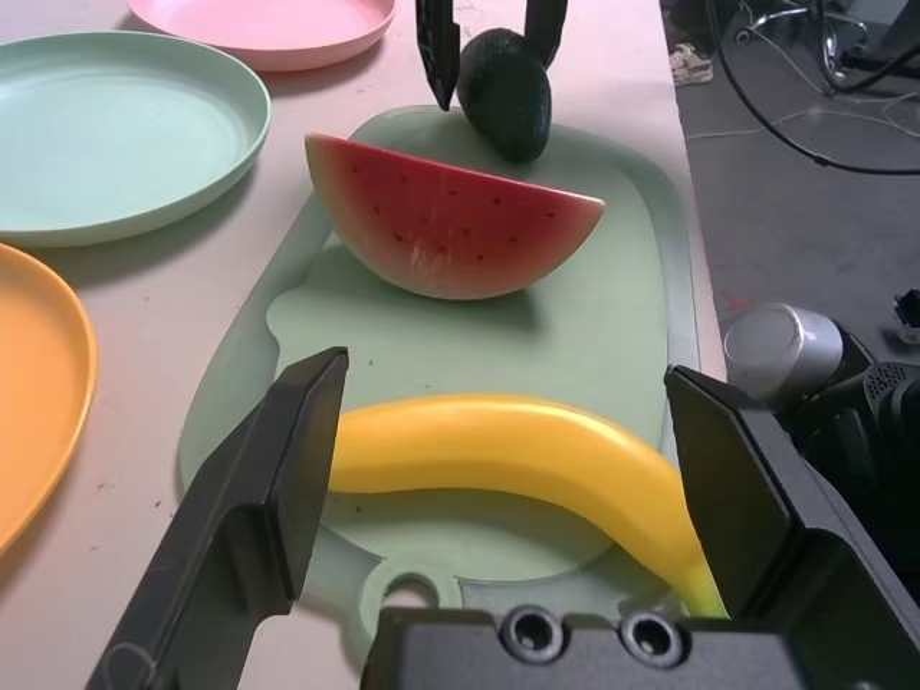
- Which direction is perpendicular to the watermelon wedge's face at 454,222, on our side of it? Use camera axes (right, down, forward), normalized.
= [-0.09, 0.54, -0.83]
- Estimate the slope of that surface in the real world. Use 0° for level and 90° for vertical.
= 73°.
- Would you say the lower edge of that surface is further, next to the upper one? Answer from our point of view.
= Yes.
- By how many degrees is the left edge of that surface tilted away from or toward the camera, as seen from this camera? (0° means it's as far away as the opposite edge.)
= Away by 6°.
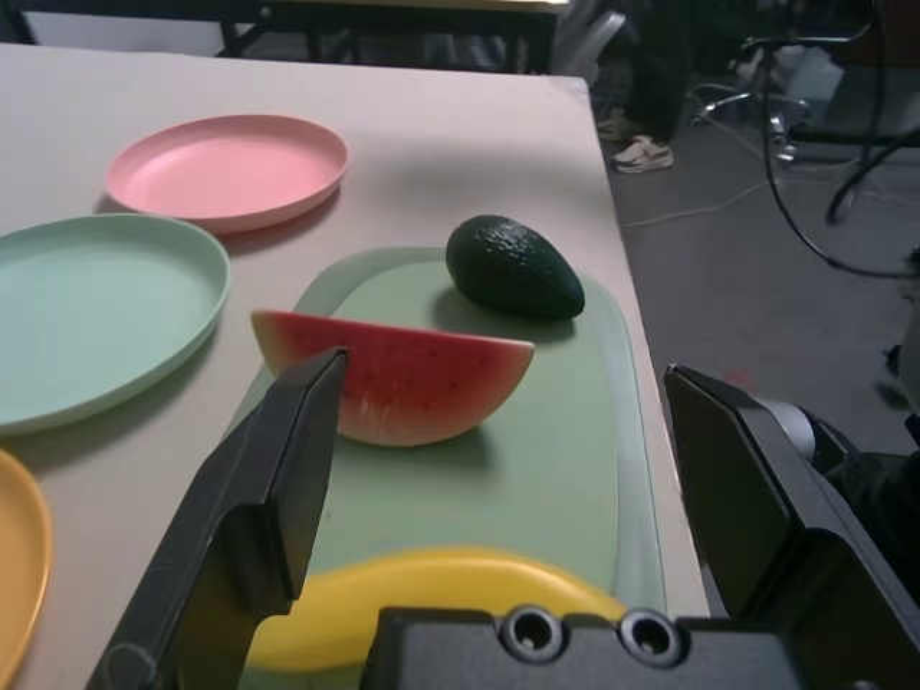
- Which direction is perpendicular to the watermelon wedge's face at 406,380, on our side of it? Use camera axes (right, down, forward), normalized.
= [-0.05, 0.40, -0.91]
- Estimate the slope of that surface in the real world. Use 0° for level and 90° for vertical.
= 72°.
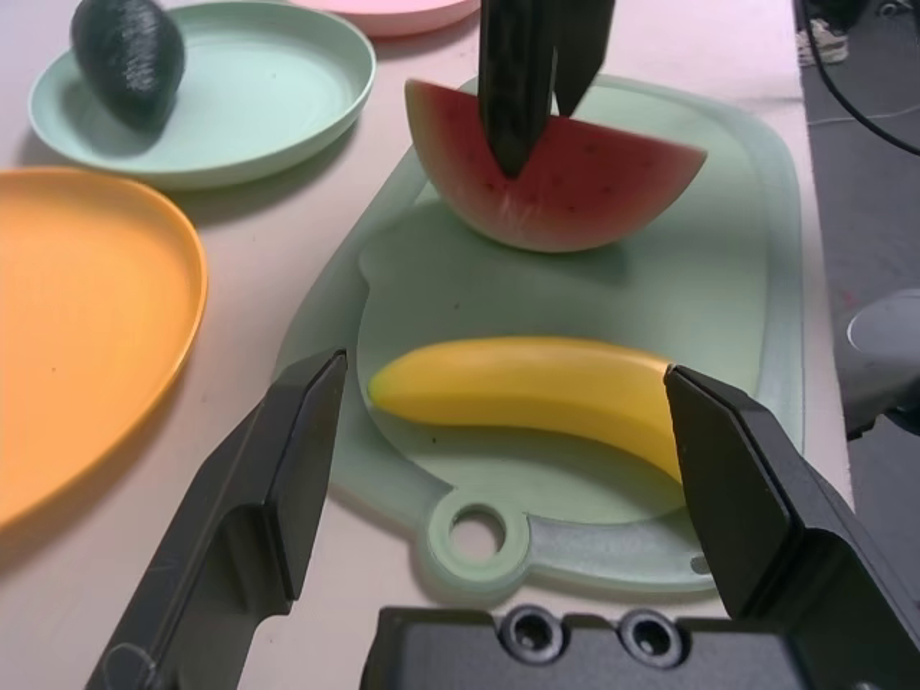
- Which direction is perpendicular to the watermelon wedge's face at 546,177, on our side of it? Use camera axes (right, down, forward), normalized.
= [-0.25, 0.56, -0.79]
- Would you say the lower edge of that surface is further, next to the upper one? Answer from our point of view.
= Yes.
